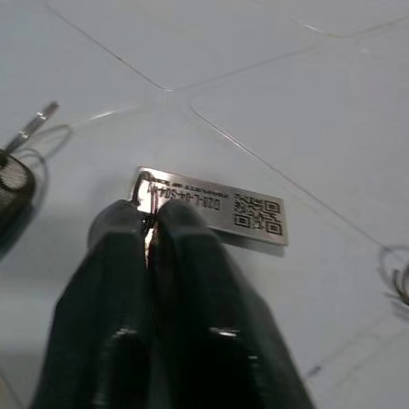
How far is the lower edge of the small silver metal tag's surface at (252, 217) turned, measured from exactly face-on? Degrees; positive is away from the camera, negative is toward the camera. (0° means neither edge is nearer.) -36
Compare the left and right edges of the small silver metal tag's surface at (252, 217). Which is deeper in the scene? the right edge
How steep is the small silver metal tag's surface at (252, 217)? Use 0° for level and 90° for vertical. 4°
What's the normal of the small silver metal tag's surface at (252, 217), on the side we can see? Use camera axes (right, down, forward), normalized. [0.28, -0.57, -0.77]
